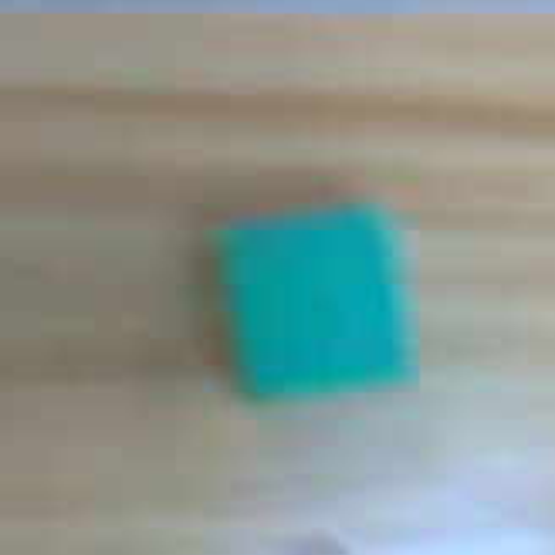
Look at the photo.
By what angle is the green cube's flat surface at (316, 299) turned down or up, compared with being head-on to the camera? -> 2° up.
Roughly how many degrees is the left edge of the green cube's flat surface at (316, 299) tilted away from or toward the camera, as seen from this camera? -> 3° toward.
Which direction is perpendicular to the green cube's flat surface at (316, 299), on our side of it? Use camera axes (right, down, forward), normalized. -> [0.02, -0.05, -1.00]
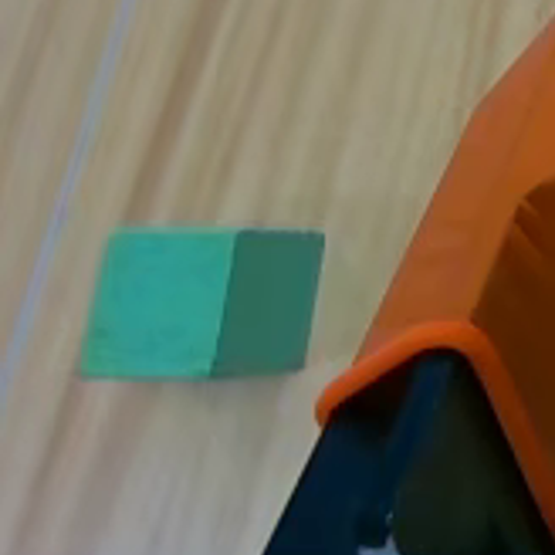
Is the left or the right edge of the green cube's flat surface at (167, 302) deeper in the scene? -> Left.
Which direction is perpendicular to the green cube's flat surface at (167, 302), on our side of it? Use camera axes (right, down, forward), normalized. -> [-0.56, -0.03, -0.83]
